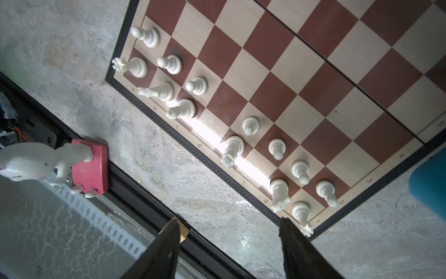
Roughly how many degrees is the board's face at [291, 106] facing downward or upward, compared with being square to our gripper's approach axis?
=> Upward by 10 degrees.
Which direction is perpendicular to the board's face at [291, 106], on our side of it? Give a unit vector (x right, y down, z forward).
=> x=-0.25, y=0.29, z=-0.93
